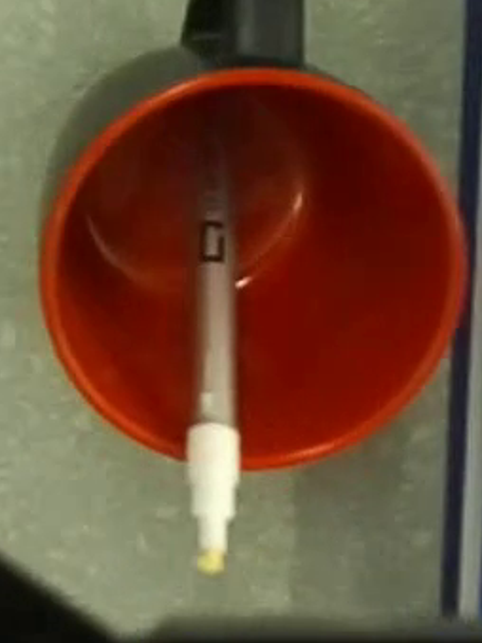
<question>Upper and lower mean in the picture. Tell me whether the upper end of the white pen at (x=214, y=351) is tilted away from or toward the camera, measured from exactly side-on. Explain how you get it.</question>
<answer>Ends: upper (x=216, y=139); lower (x=212, y=574)
Axis, lower to upper (right, down, forward): (0.01, -0.87, 0.49)
Result: away</answer>
